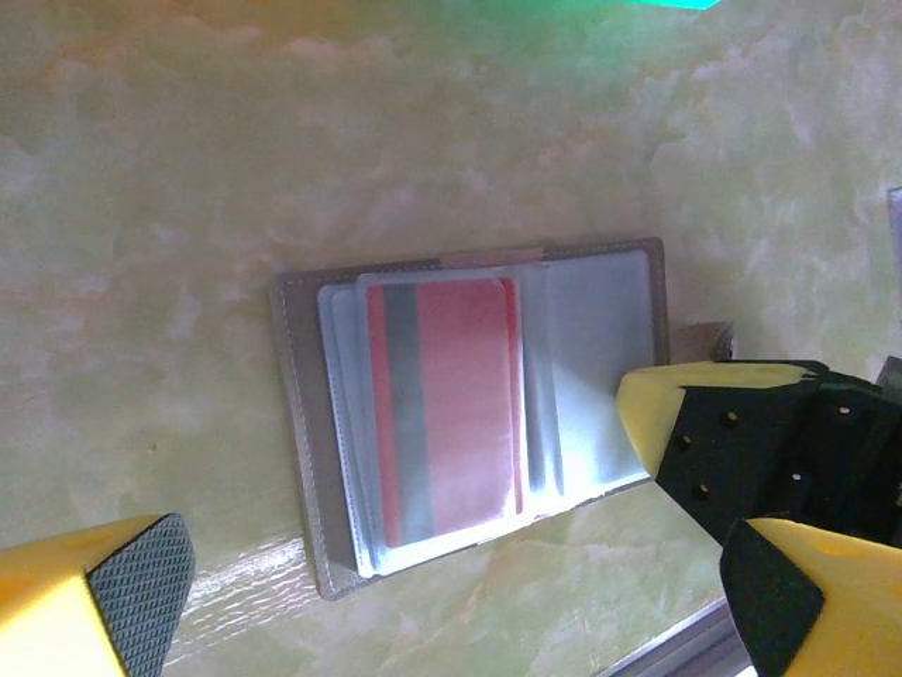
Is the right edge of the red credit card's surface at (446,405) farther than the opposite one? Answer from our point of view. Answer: yes
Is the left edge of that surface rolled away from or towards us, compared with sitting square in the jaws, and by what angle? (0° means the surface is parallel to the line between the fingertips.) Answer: towards by 24°
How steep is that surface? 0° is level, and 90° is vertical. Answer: 3°
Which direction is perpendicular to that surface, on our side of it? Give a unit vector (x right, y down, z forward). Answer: (0.39, 0.05, -0.92)
